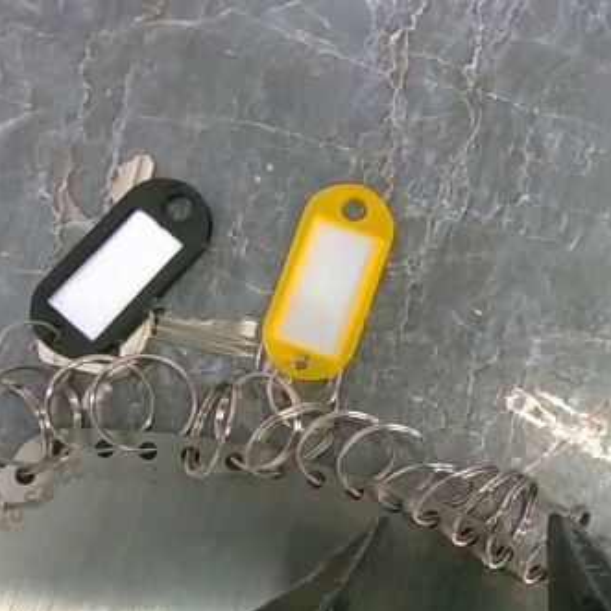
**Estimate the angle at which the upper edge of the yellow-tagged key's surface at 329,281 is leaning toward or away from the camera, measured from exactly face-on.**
Away by 16 degrees.

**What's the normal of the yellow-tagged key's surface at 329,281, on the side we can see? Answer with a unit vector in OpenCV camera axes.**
x=-0.11, y=-0.25, z=-0.96

